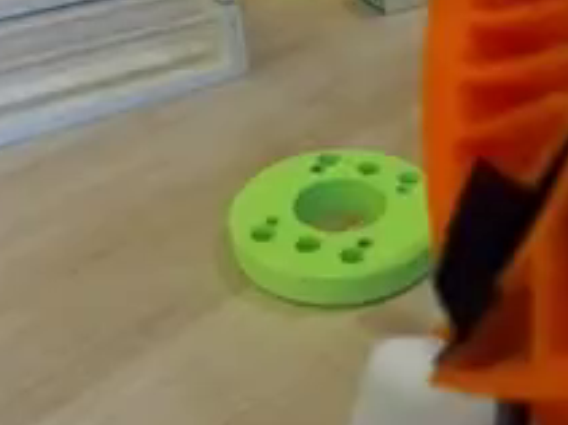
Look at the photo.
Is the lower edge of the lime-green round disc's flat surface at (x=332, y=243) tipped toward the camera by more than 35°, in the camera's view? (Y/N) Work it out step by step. Normal (right, down, forward): [-0.10, -0.79, -0.61]
Result: Y
